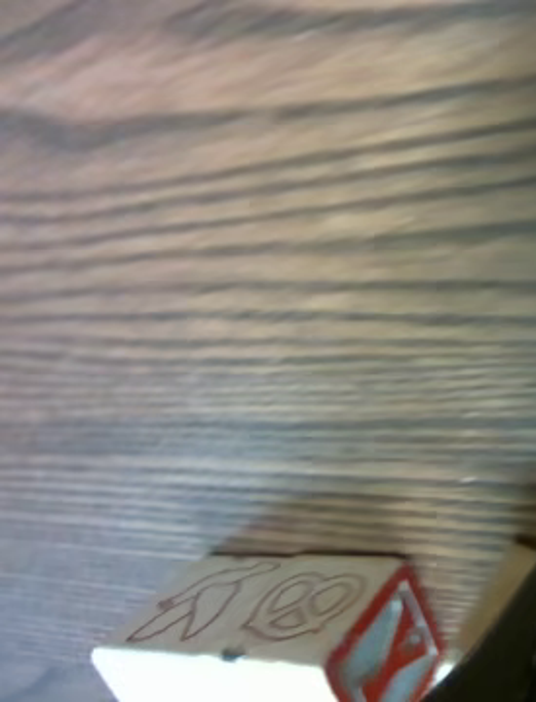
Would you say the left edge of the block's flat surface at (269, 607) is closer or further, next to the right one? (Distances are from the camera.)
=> Further
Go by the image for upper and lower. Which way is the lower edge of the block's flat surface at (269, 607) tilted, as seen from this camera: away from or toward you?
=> Toward
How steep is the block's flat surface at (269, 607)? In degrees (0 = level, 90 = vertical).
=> 88°
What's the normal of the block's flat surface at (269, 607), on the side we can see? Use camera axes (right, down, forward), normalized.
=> (-0.36, -0.90, -0.24)
